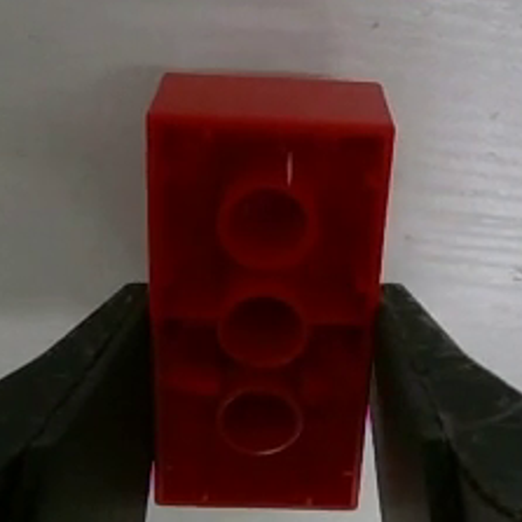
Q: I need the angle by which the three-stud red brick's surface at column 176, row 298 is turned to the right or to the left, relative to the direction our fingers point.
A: right by 2°
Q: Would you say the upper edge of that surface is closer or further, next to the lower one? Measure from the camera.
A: closer
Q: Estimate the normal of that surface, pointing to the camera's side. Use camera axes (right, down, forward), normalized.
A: (-0.01, 0.43, -0.90)
